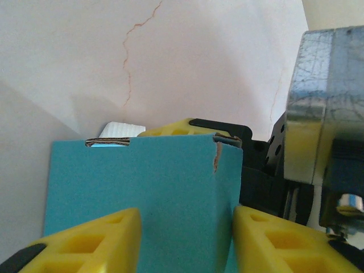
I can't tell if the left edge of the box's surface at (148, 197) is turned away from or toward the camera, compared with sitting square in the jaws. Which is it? away from the camera
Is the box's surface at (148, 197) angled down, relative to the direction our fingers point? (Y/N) N
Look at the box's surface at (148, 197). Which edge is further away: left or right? the left edge
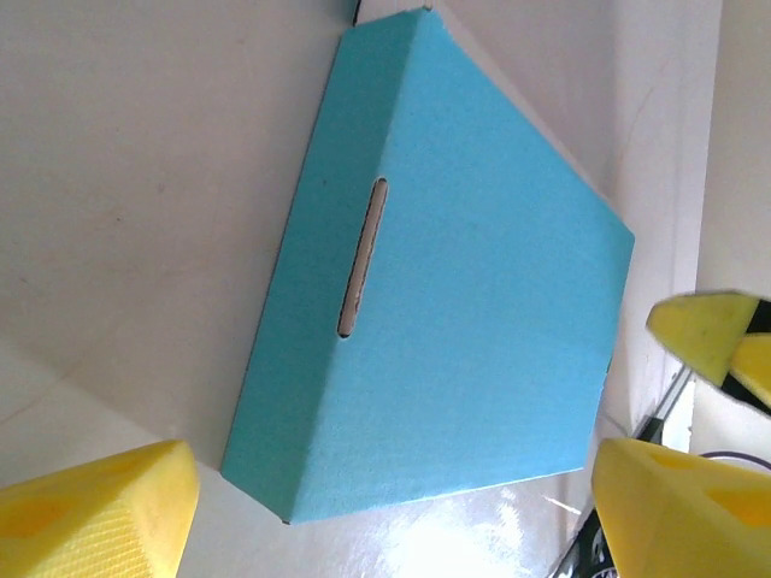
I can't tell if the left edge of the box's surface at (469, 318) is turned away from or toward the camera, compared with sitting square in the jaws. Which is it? toward the camera
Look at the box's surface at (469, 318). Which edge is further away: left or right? the right edge
